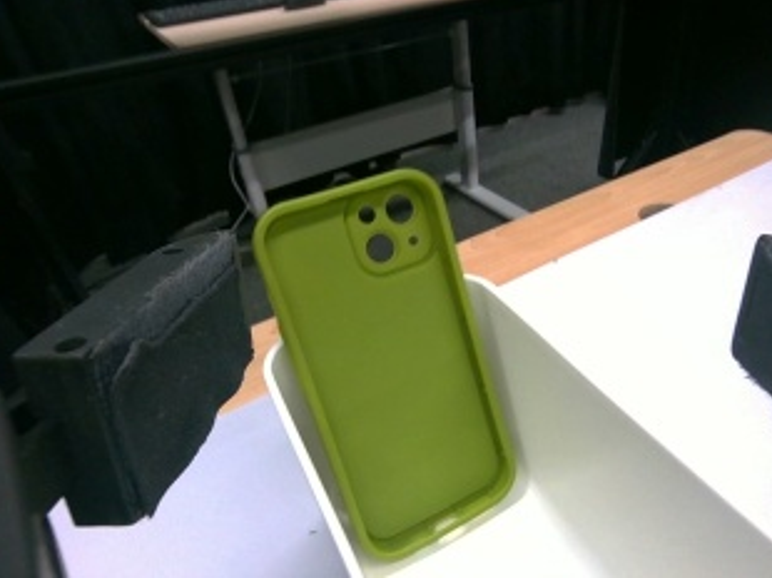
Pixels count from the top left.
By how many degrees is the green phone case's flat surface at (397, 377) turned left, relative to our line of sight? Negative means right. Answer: -19
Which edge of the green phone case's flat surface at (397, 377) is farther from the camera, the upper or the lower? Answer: lower
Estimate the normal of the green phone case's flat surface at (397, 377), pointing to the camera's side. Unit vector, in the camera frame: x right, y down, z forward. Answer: (0.29, 0.09, -0.95)
